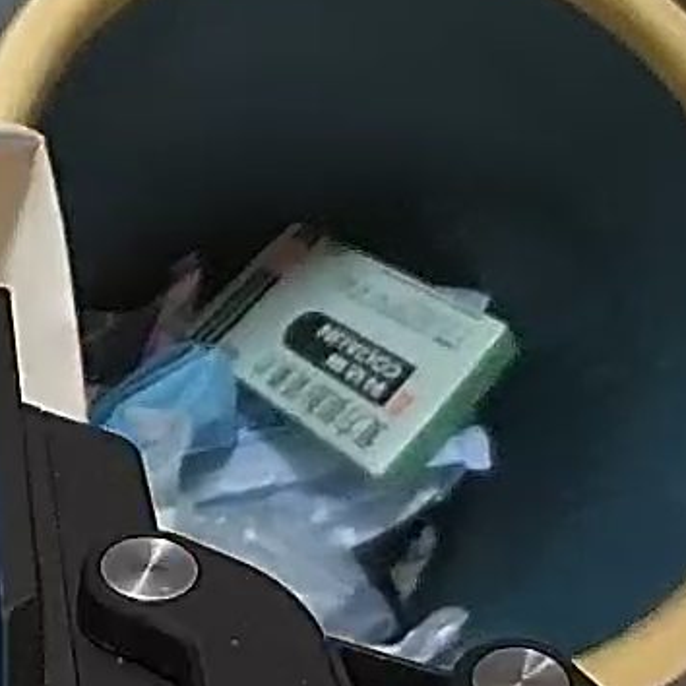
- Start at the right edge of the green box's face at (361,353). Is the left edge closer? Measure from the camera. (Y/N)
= N
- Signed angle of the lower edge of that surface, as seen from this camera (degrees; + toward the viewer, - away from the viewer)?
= 37
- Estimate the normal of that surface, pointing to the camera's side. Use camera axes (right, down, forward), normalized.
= [-0.38, -0.56, -0.73]
